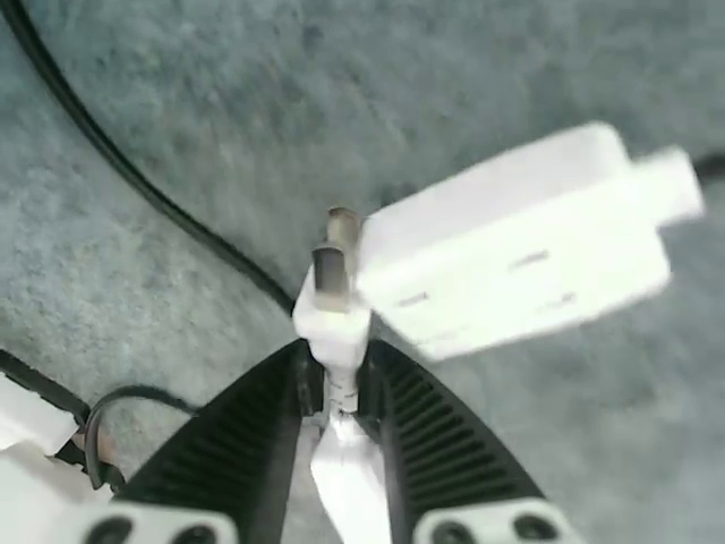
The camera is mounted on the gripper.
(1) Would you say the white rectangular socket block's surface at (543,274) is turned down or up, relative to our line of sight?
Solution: down
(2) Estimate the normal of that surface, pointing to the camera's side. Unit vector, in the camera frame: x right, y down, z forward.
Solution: x=-0.11, y=0.65, z=-0.75
